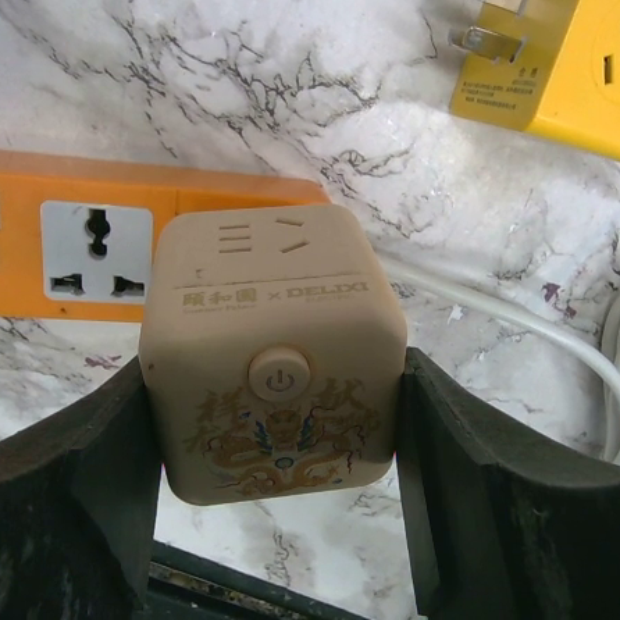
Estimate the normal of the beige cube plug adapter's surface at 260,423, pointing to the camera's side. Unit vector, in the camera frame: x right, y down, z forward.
x=0.14, y=0.49, z=-0.86

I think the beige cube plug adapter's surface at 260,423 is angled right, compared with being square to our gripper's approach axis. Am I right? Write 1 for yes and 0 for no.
1

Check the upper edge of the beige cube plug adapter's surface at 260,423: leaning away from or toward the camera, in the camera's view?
Toward the camera

